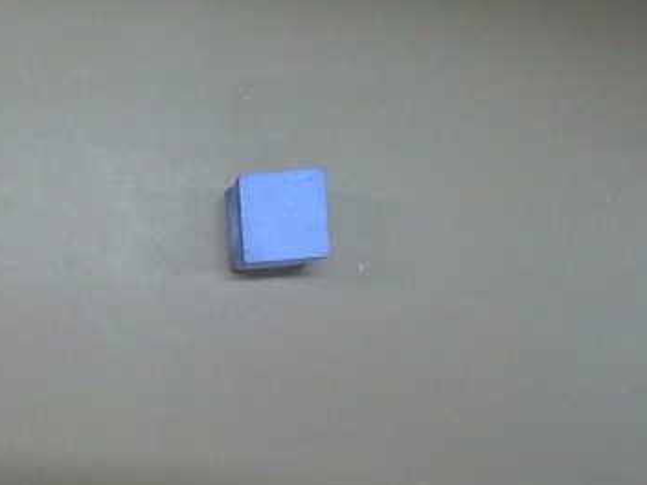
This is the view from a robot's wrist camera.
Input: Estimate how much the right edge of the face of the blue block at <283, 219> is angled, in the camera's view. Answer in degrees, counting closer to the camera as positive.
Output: -5
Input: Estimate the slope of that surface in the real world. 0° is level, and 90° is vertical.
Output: 10°
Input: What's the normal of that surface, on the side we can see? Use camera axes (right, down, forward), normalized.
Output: (0.15, 0.01, -0.99)
